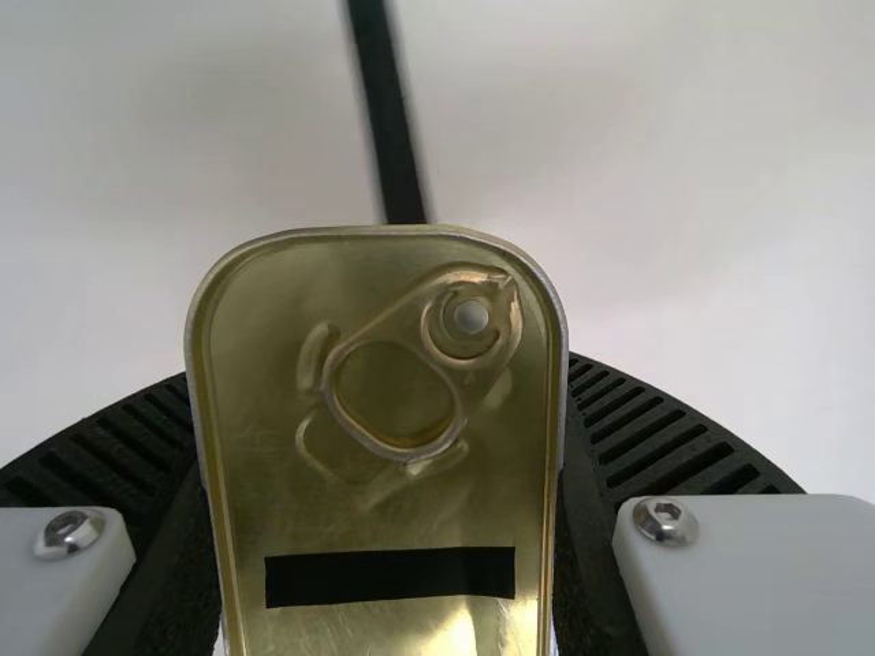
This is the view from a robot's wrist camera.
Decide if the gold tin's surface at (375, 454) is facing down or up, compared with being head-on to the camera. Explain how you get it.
Normal (right, down, forward): (0.04, 0.16, -0.99)
Result: Down
